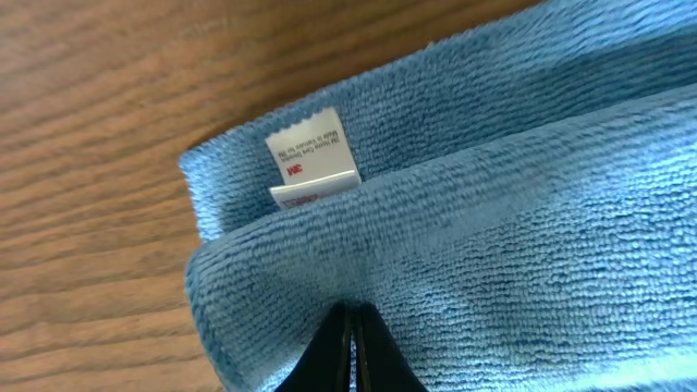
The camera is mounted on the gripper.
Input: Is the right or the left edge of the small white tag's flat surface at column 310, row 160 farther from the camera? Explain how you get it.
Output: Normal (right, down, forward): (-0.14, 0.14, -0.98)
Result: left
